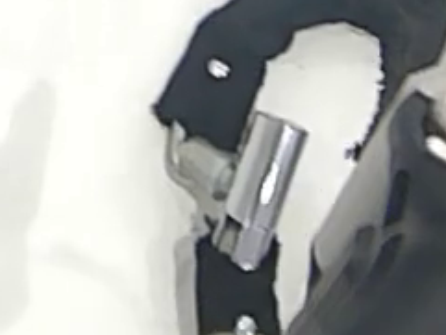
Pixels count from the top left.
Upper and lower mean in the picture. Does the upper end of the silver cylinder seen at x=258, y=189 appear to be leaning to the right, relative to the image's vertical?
Yes
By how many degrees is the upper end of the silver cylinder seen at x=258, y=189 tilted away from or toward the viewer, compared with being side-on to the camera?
5 deg toward
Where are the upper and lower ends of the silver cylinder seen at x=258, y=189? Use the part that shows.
x=280, y=116 and x=236, y=266
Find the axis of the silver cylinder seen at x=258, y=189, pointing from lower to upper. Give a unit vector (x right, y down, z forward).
x=0.32, y=-0.94, z=-0.08
